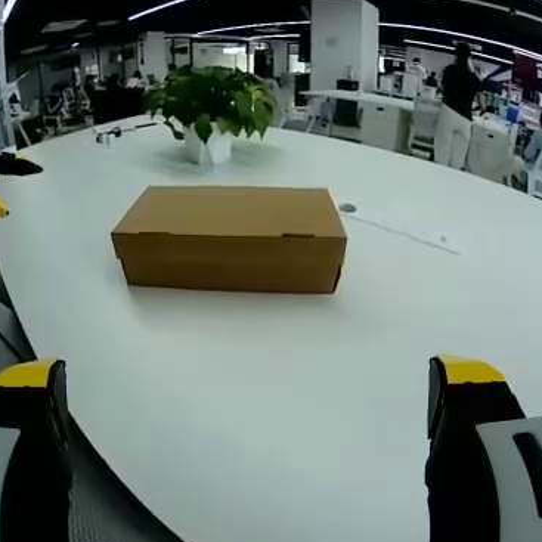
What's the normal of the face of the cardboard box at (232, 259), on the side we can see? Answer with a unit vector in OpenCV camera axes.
(0.00, 0.64, -0.77)
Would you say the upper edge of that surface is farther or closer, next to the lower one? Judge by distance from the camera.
Closer.
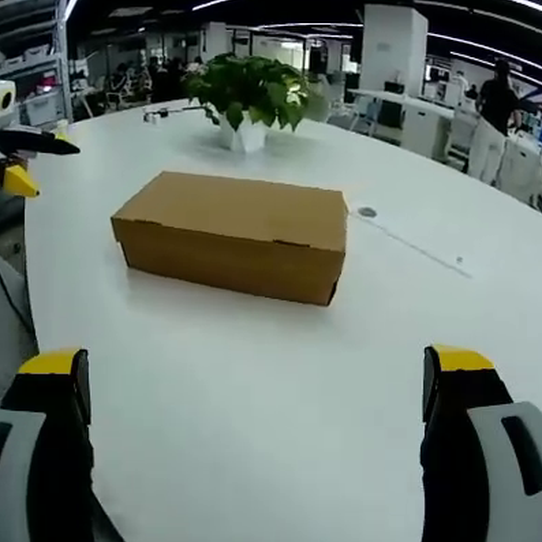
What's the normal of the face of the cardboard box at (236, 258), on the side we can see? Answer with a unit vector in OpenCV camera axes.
(-0.18, 0.68, -0.71)
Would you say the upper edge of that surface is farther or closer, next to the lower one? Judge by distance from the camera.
Closer.
